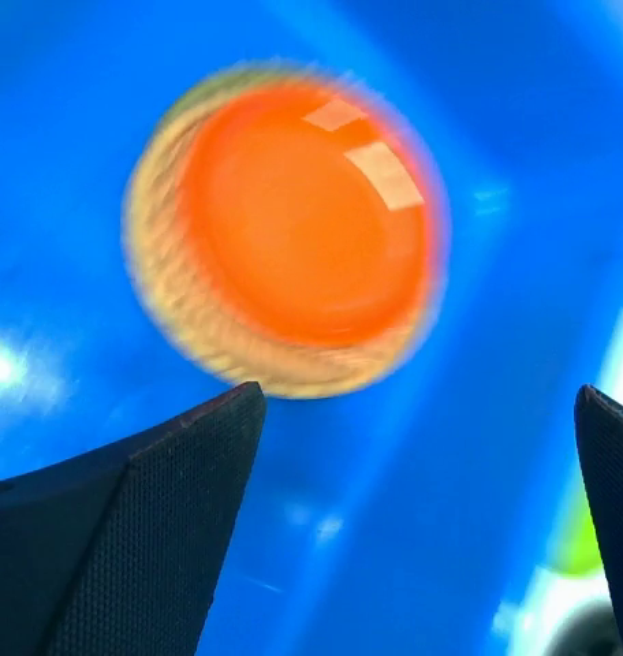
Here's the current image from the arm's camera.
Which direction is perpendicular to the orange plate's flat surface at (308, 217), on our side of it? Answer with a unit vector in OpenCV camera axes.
(0.33, -0.09, -0.94)
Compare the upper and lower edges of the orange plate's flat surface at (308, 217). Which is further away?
Upper.
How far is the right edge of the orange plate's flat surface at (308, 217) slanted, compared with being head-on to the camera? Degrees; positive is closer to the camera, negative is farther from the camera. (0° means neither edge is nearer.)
-20
